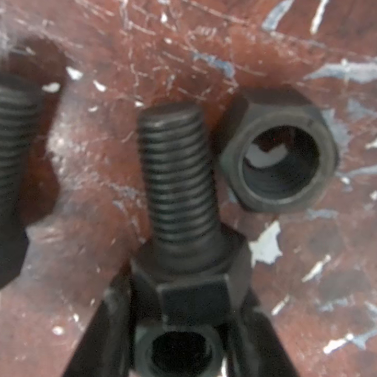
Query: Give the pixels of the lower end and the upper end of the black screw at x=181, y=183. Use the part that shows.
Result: x=194, y=272 and x=169, y=103
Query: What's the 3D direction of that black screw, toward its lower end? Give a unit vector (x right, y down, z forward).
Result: [0.14, 0.91, 0.38]
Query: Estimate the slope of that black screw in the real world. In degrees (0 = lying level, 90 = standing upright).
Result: 9°
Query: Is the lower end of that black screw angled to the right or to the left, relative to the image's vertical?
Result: right
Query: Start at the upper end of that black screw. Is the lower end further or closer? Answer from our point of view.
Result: further
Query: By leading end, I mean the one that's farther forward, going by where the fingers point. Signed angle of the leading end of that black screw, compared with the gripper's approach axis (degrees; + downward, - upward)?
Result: -71
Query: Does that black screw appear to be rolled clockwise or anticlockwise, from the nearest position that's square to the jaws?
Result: anticlockwise
